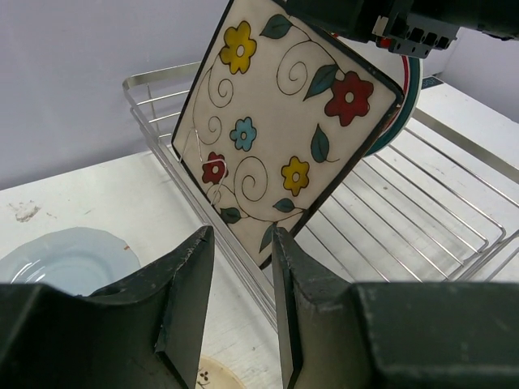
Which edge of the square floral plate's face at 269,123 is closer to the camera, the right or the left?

Right.

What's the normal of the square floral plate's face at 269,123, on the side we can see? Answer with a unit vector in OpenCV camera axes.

(-0.67, 0.08, -0.74)

